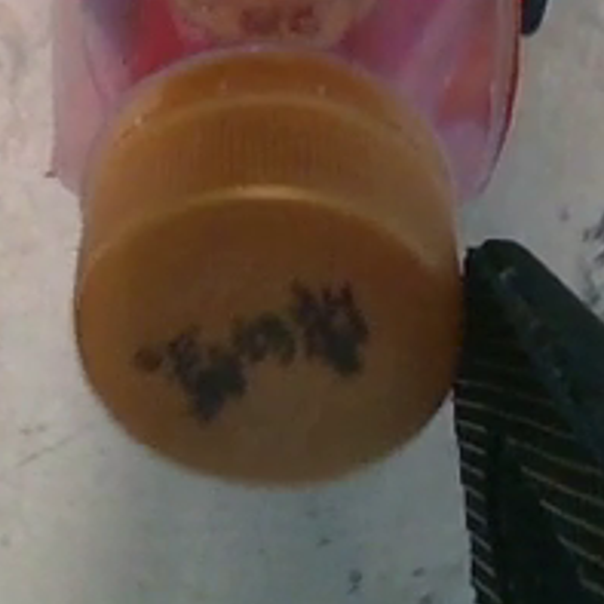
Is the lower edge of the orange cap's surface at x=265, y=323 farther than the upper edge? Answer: Yes
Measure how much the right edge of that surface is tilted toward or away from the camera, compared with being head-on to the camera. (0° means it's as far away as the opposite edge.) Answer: Away by 1 degree
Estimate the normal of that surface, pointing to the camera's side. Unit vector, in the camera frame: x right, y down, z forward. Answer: x=0.04, y=0.58, z=-0.82
